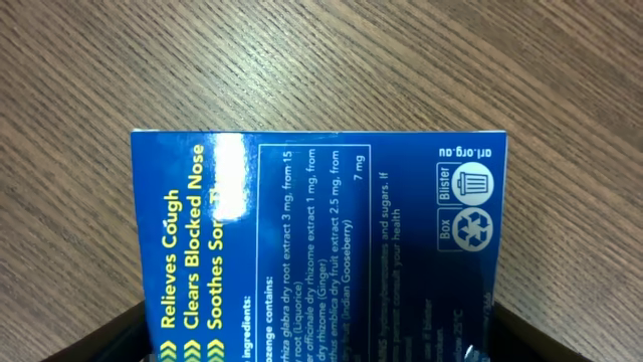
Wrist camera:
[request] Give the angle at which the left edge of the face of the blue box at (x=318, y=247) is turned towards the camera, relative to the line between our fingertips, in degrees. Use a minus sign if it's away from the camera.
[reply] 0
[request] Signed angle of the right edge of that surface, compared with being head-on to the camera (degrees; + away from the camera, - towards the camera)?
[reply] 0
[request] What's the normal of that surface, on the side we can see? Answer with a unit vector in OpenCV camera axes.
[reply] [0.00, 0.00, -1.00]
